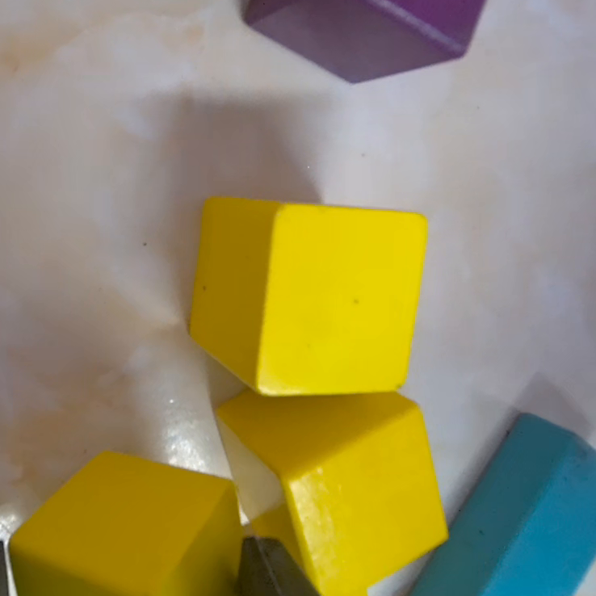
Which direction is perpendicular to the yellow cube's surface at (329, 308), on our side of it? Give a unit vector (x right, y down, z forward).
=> [0.53, 0.21, -0.82]
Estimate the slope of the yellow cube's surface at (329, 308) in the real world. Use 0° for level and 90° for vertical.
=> 1°
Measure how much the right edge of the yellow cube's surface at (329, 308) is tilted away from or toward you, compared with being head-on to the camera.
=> away by 36°
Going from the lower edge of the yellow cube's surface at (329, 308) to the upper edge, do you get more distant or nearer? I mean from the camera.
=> nearer
